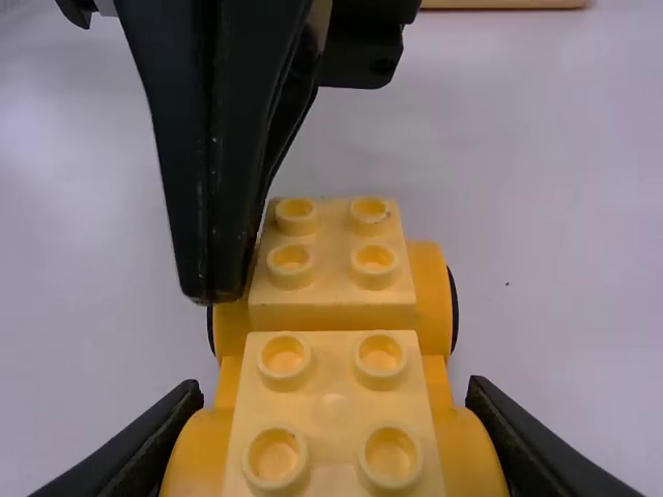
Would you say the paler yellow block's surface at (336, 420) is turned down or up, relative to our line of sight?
up
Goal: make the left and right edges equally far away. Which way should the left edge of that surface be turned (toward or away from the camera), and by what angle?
0 deg
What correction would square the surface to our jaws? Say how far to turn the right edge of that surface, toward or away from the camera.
0 deg
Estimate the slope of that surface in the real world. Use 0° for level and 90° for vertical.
1 deg
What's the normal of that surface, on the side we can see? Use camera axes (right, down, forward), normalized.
(-0.01, -0.69, -0.72)
